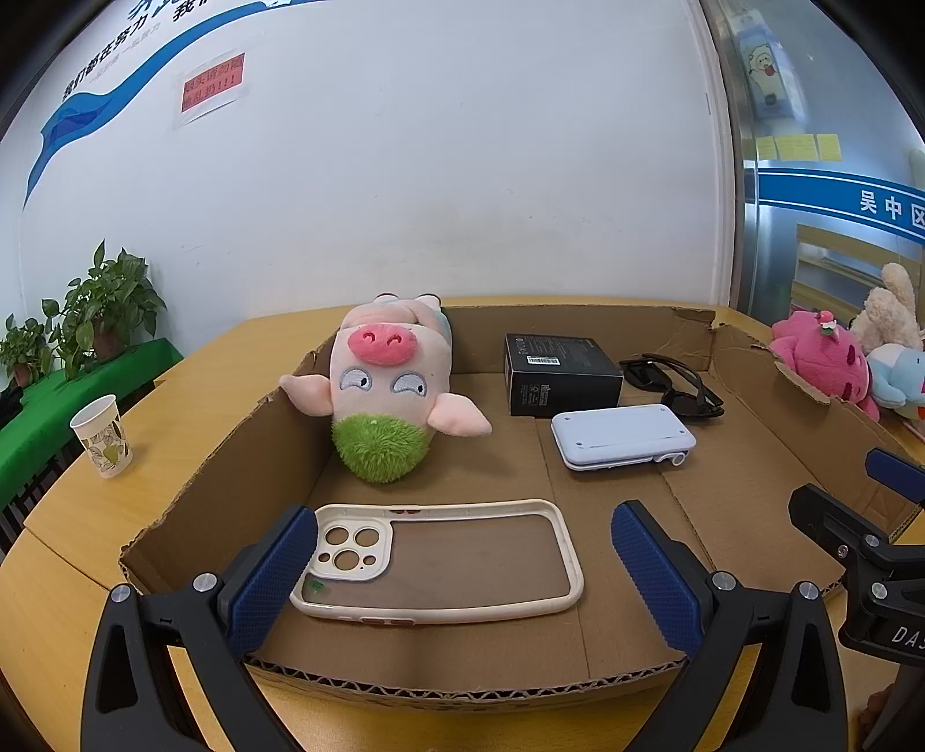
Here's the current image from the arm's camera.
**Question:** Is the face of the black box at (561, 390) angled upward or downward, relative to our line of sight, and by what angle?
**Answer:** 26 degrees downward

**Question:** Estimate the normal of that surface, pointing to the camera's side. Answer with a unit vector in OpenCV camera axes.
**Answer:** [-0.05, 0.40, -0.92]

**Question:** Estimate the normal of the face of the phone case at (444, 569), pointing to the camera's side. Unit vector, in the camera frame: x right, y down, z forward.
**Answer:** [-0.03, -0.91, -0.42]

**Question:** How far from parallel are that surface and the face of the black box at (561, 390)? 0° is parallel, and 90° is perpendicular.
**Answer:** 89 degrees

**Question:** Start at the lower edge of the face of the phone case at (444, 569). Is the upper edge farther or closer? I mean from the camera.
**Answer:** farther

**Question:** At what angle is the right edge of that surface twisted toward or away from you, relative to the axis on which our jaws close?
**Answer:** 3 degrees toward me

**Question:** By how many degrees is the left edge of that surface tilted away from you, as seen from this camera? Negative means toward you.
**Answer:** 5

